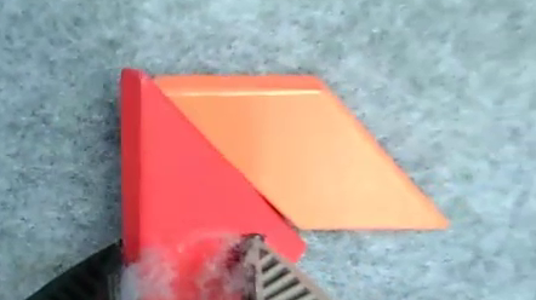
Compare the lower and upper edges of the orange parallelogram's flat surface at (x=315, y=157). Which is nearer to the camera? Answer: Upper
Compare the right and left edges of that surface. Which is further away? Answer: Right
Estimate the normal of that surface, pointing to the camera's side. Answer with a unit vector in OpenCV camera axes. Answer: [0.09, 0.52, -0.85]
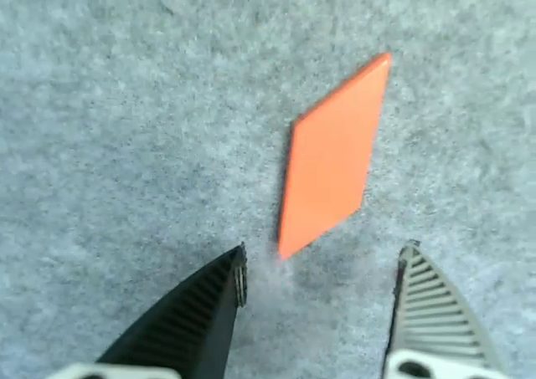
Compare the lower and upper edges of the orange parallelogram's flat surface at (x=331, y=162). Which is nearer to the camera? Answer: Upper
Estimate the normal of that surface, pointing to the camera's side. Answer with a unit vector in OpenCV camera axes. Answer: [0.08, 0.37, -0.93]
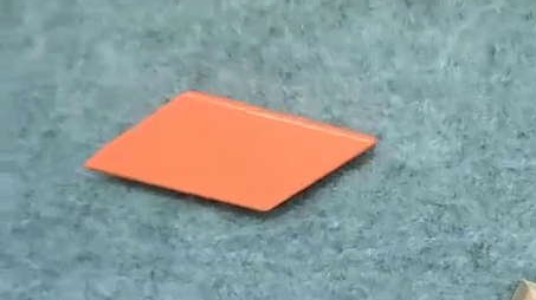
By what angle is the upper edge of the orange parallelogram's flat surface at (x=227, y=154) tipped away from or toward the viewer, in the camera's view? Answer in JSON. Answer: {"direction": "toward", "degrees": 4}
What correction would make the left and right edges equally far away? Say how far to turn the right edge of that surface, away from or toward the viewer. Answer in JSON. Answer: {"turn": "away", "degrees": 15}
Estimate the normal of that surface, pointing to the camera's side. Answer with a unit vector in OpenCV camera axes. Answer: [-0.19, 0.06, -0.98]
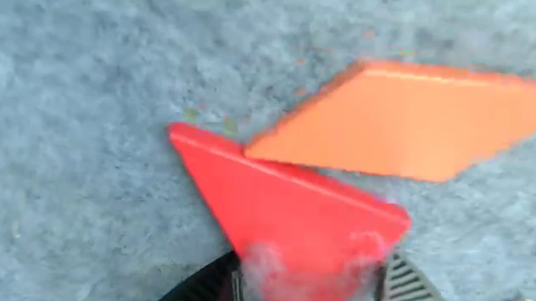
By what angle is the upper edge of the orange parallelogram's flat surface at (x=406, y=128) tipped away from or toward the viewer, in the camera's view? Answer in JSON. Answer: {"direction": "toward", "degrees": 30}
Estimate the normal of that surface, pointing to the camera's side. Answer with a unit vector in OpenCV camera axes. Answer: [-0.08, 0.54, -0.84]
